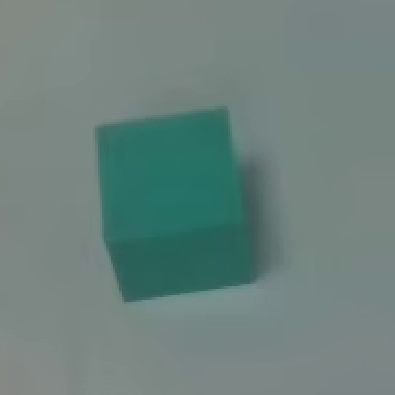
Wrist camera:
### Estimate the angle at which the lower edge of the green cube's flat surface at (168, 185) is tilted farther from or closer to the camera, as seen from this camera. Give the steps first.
Normal (right, down, forward): (-0.08, -0.54, -0.84)
Result: 34 degrees closer

